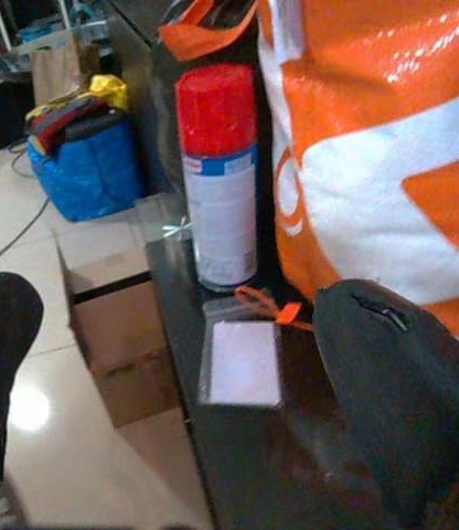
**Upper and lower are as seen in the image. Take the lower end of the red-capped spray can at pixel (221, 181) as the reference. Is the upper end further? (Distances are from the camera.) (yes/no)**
No.

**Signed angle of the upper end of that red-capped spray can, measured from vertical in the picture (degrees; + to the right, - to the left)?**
-2

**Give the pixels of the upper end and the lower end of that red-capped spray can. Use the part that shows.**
(216, 64) and (225, 290)

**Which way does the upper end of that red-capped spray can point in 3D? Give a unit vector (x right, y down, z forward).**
x=-0.02, y=-0.77, z=-0.64

